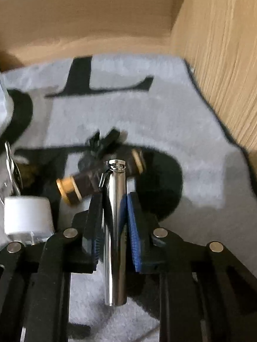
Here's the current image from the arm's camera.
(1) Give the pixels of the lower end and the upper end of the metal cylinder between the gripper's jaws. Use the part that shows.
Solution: (x=115, y=306) and (x=114, y=159)
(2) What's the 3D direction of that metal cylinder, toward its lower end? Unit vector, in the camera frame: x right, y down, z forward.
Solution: (0.03, 0.97, -0.23)
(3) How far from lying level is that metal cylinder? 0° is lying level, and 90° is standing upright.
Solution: 20°.
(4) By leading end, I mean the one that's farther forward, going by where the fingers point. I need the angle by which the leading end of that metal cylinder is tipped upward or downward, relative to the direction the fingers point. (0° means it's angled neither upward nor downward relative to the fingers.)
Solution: Up by 57°.
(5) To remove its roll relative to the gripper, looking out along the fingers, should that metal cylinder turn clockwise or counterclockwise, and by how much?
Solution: Turn it CW by 1°.
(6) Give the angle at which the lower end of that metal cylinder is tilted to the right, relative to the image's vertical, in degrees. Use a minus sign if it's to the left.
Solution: 0
